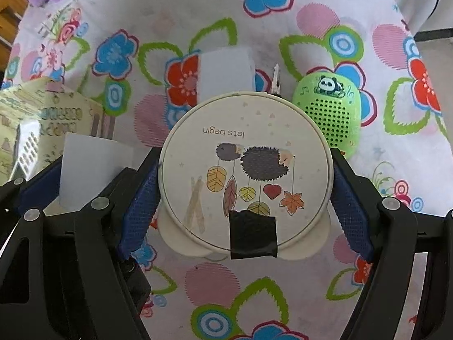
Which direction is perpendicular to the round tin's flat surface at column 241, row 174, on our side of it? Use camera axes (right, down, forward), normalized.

(-0.07, -0.27, -0.96)

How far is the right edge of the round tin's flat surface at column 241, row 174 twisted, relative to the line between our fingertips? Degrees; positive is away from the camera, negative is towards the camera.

0

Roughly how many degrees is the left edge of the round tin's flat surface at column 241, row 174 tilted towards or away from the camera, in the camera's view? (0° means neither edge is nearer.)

1 degree away.

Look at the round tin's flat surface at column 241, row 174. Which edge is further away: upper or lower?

Upper.

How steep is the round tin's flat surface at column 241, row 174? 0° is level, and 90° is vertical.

14 degrees.

